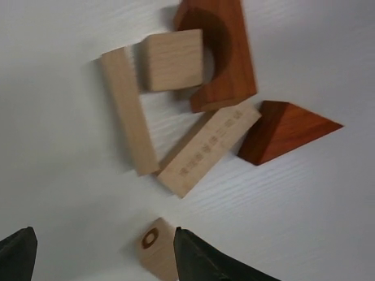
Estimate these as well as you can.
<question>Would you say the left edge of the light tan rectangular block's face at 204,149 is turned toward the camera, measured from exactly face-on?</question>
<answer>Yep</answer>
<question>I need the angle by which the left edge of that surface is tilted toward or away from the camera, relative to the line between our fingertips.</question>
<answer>4° toward the camera</answer>
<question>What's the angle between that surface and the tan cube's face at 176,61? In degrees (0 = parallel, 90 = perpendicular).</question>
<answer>1°</answer>
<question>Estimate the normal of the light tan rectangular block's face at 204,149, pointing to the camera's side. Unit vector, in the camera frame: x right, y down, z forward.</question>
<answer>[0.27, 0.16, -0.95]</answer>
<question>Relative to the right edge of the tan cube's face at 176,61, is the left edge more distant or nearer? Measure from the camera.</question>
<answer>Nearer</answer>
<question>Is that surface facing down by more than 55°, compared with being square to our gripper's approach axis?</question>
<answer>Nope</answer>
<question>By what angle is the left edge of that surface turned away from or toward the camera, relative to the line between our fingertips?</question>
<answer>5° toward the camera</answer>
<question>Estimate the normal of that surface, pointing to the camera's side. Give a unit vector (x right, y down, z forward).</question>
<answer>[0.29, 0.15, -0.94]</answer>
